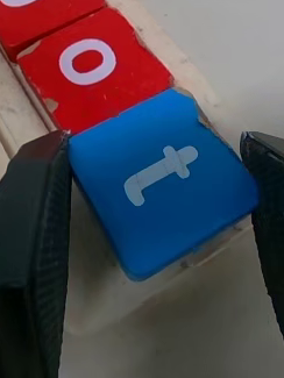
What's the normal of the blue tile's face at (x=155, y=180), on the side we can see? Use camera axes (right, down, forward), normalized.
(-0.01, -0.42, -0.91)

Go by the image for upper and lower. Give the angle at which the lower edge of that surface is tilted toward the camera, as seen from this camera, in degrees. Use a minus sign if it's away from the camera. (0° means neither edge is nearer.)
26

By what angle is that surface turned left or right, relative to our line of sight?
1 degree right

